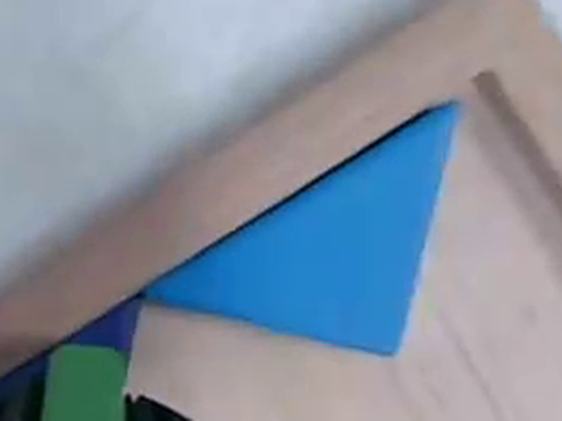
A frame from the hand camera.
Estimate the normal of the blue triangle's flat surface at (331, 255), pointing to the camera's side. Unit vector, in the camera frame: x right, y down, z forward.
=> (0.12, 0.06, -0.99)
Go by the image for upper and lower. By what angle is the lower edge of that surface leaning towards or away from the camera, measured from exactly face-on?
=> away by 6 degrees
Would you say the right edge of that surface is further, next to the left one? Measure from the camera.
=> yes
